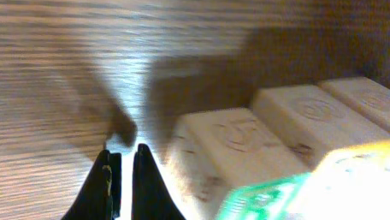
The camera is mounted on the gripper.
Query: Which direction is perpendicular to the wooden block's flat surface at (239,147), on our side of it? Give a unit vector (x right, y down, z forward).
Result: x=0.19, y=-0.80, z=-0.57
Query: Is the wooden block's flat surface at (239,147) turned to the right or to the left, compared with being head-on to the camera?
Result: to the right
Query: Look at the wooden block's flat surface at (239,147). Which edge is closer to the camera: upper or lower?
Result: the lower edge
